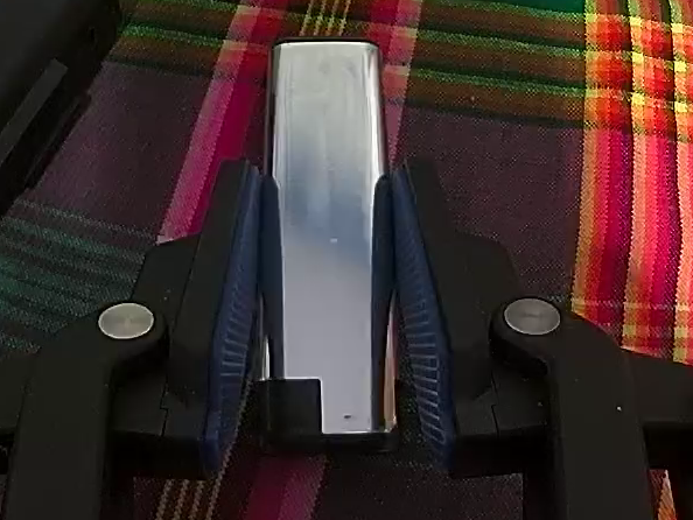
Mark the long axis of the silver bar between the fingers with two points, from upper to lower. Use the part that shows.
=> 319,40 and 333,447
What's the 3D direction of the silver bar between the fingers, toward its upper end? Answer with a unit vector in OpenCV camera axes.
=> x=-0.04, y=-0.97, z=0.22
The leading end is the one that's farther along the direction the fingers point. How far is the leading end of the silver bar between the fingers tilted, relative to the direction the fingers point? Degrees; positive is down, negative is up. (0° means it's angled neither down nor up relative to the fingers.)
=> -42
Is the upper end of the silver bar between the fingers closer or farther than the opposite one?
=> farther
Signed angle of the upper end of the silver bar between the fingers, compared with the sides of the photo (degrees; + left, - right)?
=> 2
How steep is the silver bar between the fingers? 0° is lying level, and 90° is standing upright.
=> 5°
